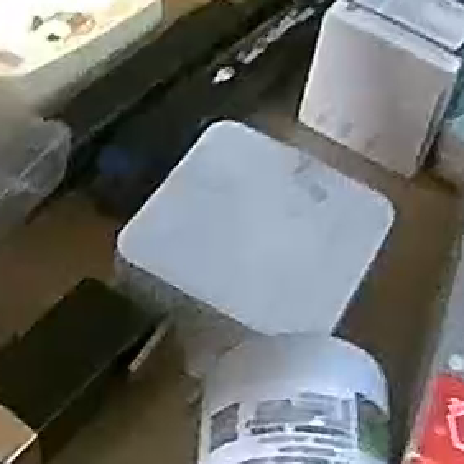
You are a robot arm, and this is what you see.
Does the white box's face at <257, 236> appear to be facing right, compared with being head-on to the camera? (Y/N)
Y
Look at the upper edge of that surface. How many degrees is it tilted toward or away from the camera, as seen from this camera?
42° away from the camera
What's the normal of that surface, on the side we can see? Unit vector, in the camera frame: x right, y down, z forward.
(0.17, -0.66, -0.73)
